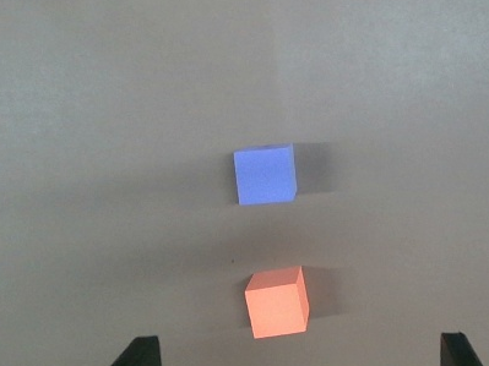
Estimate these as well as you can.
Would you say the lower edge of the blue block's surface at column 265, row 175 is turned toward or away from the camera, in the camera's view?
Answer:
Away from the camera.
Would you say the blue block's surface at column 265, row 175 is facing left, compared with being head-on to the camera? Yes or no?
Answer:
Yes.
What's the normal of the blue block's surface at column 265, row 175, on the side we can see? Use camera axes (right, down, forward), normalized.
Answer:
[-0.21, 0.20, -0.96]
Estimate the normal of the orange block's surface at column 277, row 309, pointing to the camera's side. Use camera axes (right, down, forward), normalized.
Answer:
[-0.21, 0.14, -0.97]
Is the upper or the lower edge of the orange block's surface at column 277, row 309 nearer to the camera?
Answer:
The upper edge.
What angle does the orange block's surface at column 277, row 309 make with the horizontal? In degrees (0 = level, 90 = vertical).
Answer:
3 deg.
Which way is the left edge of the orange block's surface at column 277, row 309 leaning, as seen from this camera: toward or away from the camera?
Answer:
Away from the camera.
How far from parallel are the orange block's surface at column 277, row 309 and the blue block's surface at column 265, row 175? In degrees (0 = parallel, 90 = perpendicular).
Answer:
3 deg.
